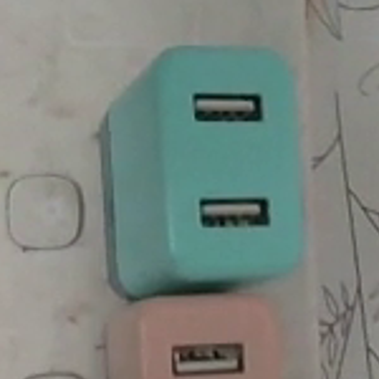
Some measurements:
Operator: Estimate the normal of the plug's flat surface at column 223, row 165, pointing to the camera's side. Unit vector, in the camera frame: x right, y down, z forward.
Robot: (0.29, -0.18, -0.94)
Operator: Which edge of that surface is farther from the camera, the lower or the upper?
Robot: upper
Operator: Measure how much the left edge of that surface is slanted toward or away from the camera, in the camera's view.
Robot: toward by 19 degrees
